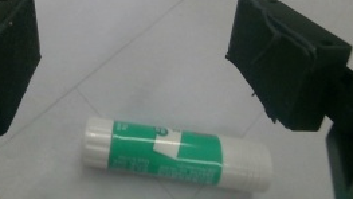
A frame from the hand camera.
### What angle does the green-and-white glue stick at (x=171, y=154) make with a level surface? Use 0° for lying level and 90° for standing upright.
1°

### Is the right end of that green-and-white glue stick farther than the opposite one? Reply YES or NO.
YES

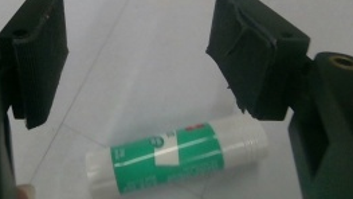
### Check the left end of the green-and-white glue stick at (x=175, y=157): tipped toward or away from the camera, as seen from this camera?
toward the camera

